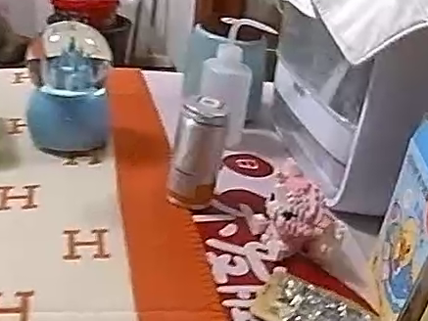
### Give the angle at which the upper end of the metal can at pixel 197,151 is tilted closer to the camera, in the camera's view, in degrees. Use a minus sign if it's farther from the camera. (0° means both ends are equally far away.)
22

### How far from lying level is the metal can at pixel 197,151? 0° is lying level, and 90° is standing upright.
84°

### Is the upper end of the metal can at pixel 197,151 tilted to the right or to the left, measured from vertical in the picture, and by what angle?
right by 12°

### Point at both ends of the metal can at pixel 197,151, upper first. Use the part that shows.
208,96 and 185,207

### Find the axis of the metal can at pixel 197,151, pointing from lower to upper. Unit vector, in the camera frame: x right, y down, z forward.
[0.22, -0.90, -0.38]

